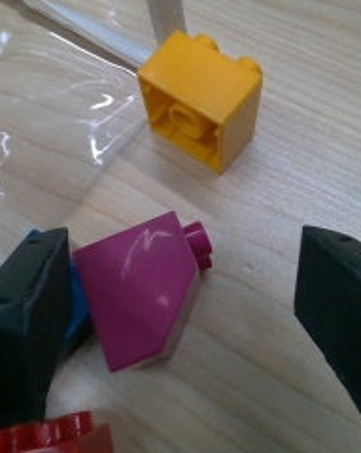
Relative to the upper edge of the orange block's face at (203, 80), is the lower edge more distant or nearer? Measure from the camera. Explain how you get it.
Normal (right, down, forward): (-0.06, -0.30, -0.95)
Result: nearer
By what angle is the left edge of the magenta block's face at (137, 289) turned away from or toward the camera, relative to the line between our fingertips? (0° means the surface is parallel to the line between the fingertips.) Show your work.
Normal (right, down, forward): (-0.05, -0.32, -0.94)
Line between the fingertips: (1.00, 0.01, 0.08)
Result: 7 deg away from the camera
